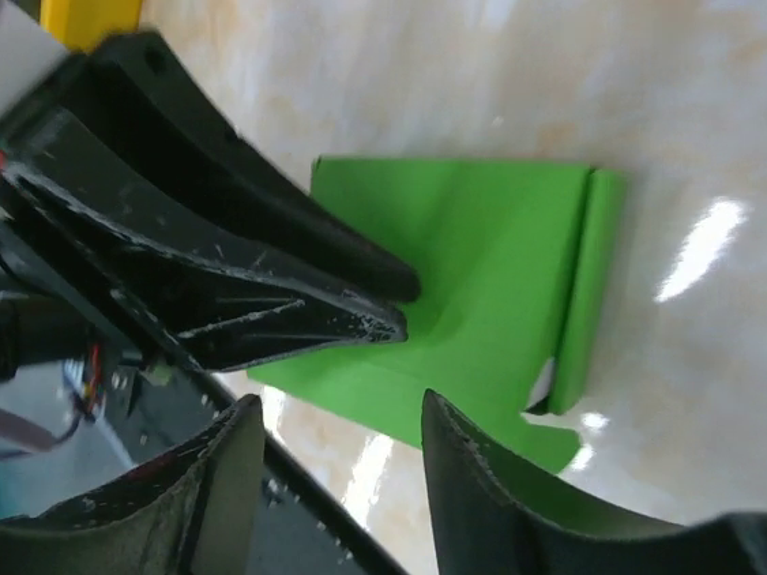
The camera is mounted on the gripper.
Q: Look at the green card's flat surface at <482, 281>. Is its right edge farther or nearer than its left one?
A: Nearer.
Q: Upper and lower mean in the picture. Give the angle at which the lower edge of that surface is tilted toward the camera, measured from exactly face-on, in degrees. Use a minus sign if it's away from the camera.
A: 4
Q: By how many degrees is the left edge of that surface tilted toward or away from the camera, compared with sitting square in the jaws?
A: 40 degrees away.
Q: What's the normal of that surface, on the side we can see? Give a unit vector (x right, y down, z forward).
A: (-0.60, -0.04, -0.80)
